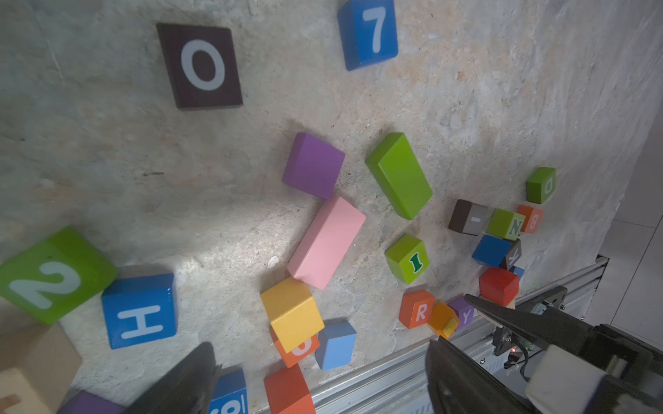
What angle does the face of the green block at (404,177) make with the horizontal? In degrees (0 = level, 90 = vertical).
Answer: 1 deg.
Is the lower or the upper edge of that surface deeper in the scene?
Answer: Lower.
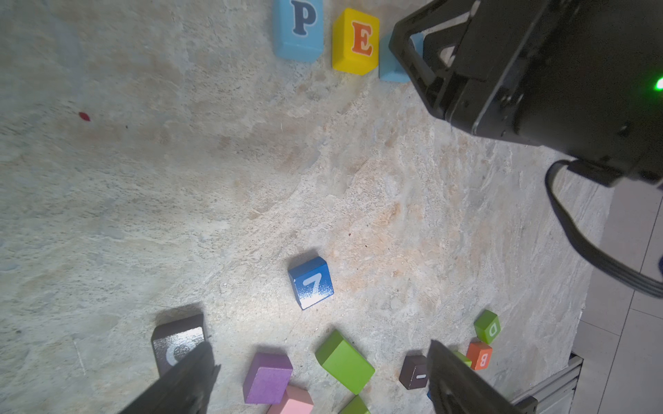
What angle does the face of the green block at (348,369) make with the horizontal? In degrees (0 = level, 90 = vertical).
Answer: 1 deg.
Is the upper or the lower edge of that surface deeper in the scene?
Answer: Lower.
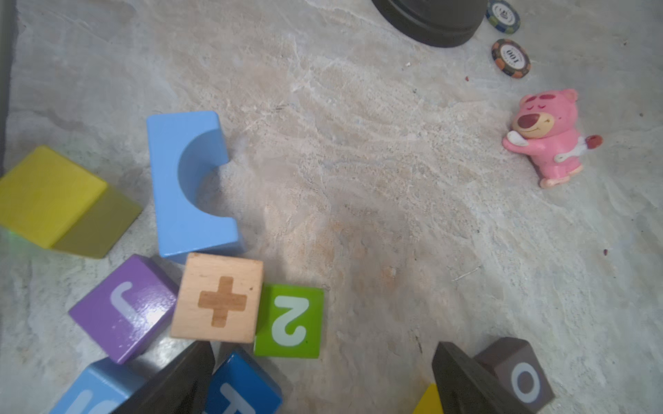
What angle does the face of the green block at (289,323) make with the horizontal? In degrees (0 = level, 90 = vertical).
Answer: 2 deg.
